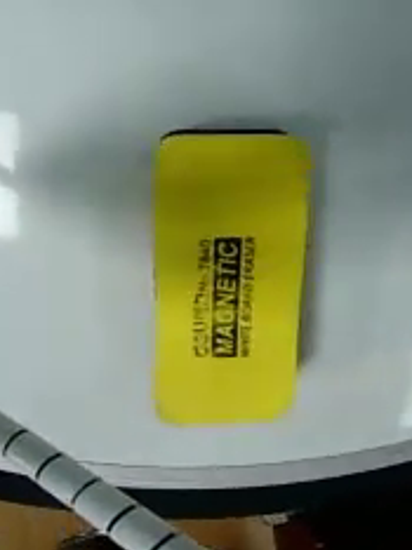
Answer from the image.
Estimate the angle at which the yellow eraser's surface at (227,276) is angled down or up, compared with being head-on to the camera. down by 22°
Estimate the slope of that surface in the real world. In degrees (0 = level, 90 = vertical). 2°
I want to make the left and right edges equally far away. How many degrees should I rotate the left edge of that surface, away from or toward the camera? turn it away from the camera by 5°
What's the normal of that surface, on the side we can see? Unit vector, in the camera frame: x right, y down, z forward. (0.04, 0.38, -0.93)
